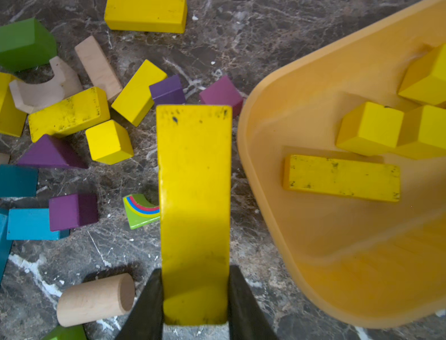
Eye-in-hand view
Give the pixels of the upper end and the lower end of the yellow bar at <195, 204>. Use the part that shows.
<193, 104> and <198, 325>
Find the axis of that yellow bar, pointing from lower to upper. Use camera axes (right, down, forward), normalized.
(0.00, -0.99, -0.16)
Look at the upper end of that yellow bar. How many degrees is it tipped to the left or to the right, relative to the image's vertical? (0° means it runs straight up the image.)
To the left by 1 degree.
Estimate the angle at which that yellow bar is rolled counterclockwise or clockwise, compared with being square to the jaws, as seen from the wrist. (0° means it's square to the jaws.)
Counterclockwise by 2 degrees.
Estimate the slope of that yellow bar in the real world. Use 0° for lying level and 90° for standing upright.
16 degrees.
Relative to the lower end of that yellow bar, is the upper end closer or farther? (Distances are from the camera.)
Closer.
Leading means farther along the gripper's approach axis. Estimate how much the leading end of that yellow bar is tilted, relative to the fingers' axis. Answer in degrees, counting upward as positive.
72
